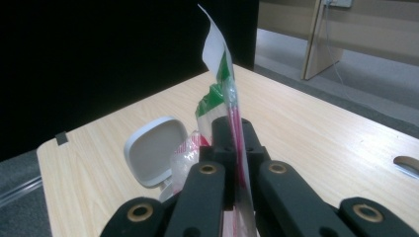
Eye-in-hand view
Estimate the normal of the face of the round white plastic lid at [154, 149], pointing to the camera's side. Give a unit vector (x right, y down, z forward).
x=0.71, y=0.43, z=-0.56

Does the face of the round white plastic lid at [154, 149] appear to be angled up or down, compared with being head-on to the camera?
Down

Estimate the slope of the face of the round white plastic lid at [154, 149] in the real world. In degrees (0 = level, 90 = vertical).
88°

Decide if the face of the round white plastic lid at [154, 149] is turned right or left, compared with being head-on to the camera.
Right

